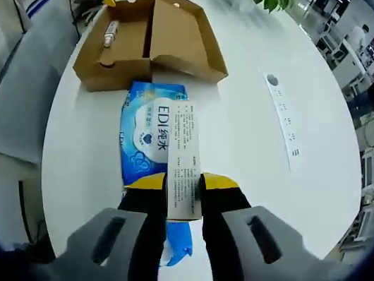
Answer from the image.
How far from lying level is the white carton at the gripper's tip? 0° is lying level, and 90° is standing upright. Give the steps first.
Ends: lower x=183, y=220; upper x=184, y=101
Axis, upper to lower (right, down, forward): x=0.00, y=0.87, z=-0.48
Up: x=0.12, y=-0.24, z=-0.96
Result: 15 deg

